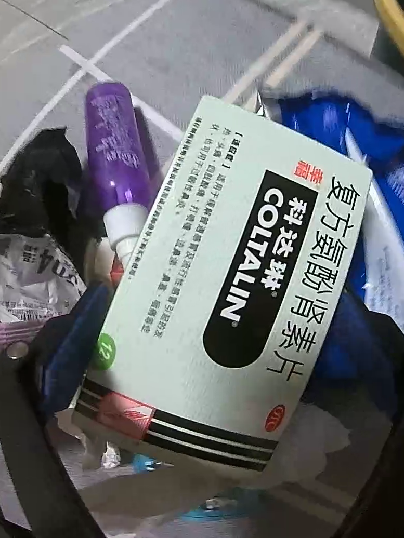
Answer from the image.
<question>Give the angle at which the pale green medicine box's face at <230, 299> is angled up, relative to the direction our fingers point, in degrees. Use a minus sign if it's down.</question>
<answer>28</answer>
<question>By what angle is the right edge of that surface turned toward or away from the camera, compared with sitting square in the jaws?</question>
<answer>Away from the camera by 5 degrees.</answer>
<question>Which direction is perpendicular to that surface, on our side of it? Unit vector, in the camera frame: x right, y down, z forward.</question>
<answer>x=0.04, y=-0.02, z=-1.00</answer>
